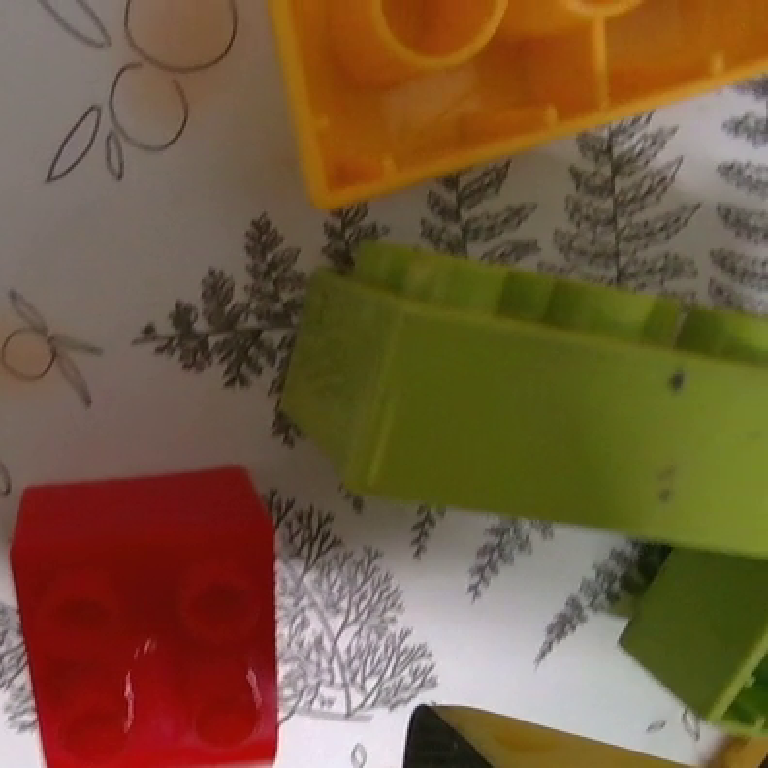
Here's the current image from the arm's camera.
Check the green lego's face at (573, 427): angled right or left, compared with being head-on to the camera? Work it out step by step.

Normal (right, down, forward): (0.34, 0.26, -0.90)
Result: right

